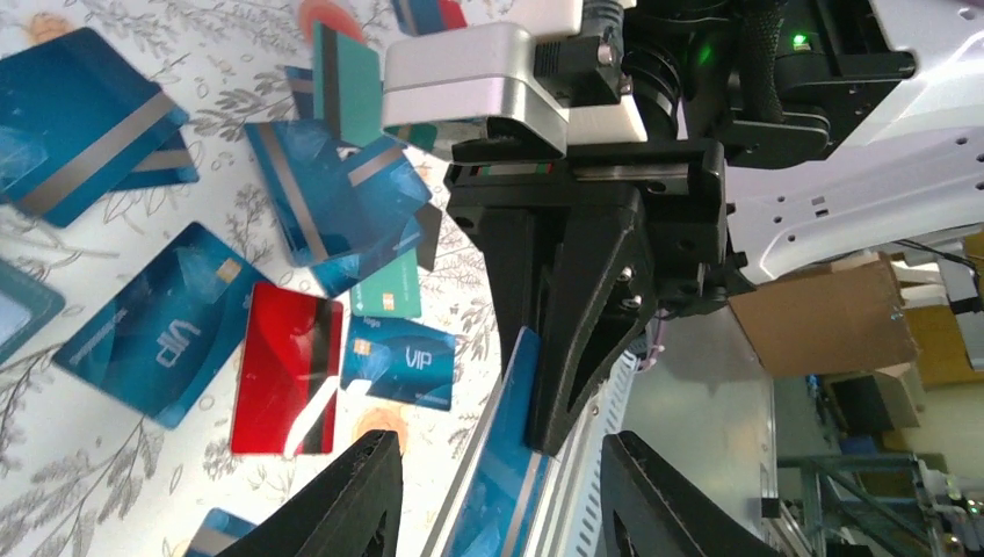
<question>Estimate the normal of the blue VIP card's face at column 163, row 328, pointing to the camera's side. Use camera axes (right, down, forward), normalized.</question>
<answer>[0.74, -0.25, -0.63]</answer>
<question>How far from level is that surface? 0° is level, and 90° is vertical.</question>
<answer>0 deg</answer>
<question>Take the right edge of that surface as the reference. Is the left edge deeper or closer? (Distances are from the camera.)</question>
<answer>Closer</answer>
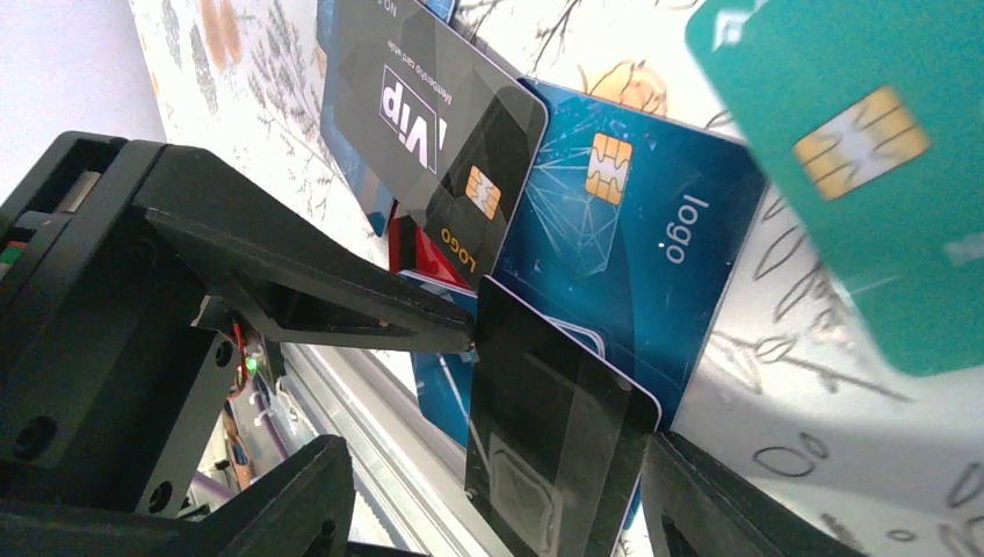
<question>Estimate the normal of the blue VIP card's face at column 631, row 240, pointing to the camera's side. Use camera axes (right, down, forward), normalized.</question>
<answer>[-0.77, 0.27, -0.58]</answer>
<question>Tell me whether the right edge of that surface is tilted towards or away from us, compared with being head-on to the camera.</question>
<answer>Towards us</answer>
